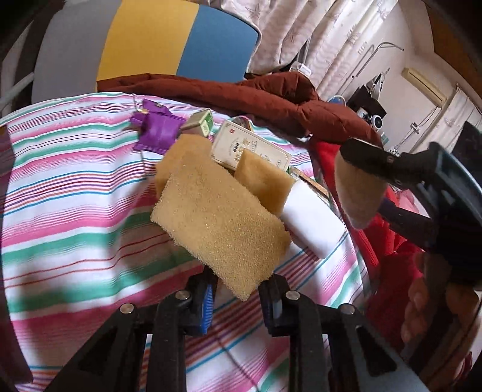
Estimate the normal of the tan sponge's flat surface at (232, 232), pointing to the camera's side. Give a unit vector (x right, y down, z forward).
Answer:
[0.30, -0.23, -0.93]
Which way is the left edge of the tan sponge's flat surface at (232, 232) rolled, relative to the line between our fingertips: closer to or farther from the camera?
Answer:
Closer.
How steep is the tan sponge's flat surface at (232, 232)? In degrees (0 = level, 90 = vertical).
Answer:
28 deg.
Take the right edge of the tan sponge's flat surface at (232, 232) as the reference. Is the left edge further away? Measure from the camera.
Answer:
No.
